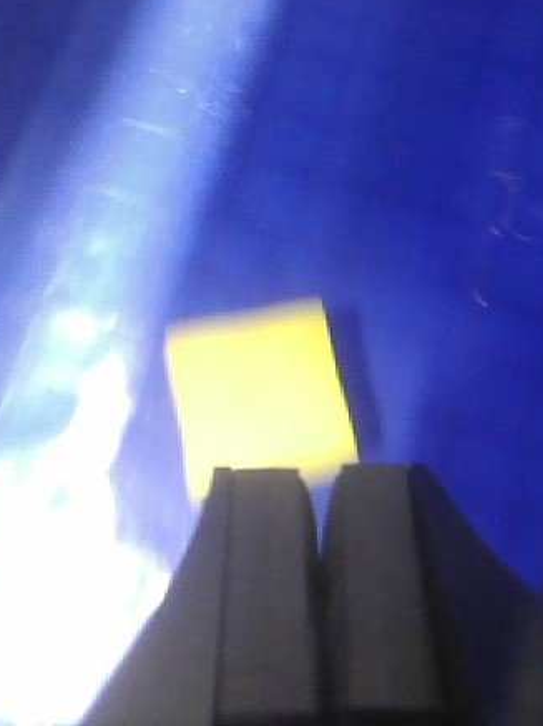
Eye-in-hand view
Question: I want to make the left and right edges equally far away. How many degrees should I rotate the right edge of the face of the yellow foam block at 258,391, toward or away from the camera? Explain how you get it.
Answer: Normal (right, down, forward): [0.03, -0.25, -0.97]
Result: Turn it 1° toward the camera

